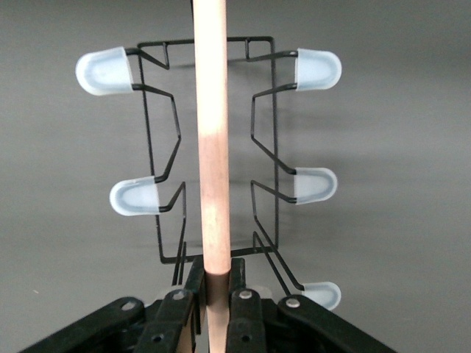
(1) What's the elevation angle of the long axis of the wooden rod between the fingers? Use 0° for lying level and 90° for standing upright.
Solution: 1 degree
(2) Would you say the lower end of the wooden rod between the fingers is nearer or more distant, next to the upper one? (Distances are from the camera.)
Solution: More distant
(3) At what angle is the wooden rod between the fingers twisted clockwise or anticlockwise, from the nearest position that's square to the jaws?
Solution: 0 degrees
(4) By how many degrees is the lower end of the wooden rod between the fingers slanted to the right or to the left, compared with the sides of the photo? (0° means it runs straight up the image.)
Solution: 2 degrees right
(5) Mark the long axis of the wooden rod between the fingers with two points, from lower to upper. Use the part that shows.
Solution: [219, 352] and [209, 0]
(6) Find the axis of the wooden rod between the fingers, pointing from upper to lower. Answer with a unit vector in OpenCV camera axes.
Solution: (0.01, 0.98, 0.21)
